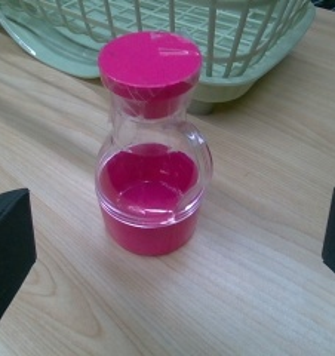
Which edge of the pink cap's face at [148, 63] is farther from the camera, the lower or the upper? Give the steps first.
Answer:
Normal (right, down, forward): (0.04, -0.62, -0.78)
Result: Upper
